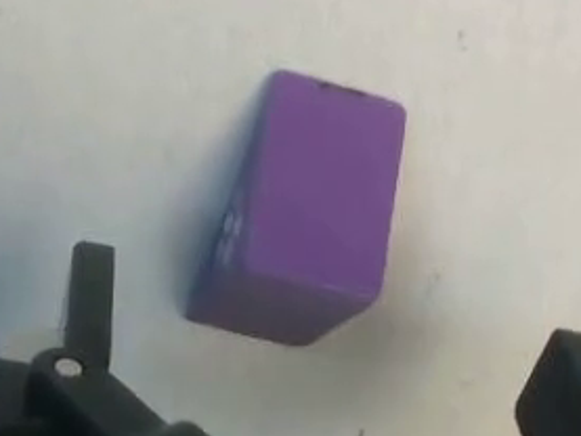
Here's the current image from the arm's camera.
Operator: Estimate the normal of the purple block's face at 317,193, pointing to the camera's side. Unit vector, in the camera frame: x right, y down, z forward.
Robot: [0.25, -0.35, -0.90]
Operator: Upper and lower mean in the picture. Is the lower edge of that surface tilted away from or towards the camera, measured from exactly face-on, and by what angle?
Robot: 22° towards
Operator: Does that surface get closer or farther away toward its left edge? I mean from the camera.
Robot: closer
